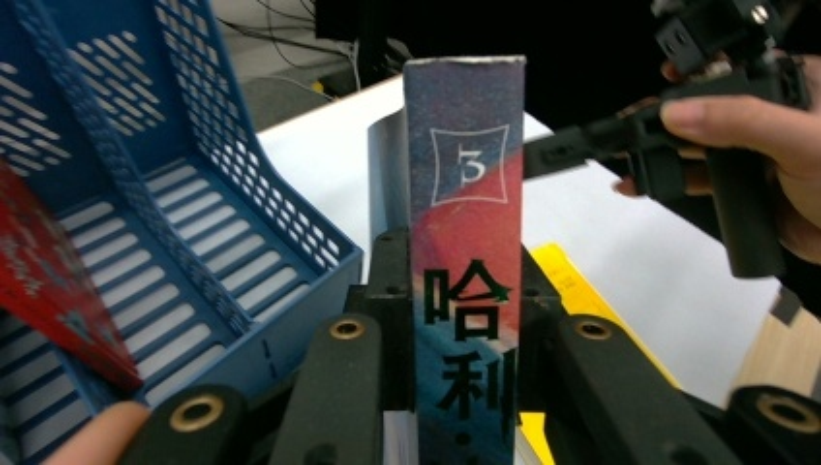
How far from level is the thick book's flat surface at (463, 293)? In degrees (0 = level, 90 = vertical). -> 50 degrees
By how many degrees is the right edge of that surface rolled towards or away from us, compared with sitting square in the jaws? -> 0 degrees
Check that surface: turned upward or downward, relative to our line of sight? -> down
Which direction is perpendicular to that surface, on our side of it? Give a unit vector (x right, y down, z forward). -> [0.00, 0.18, -0.98]
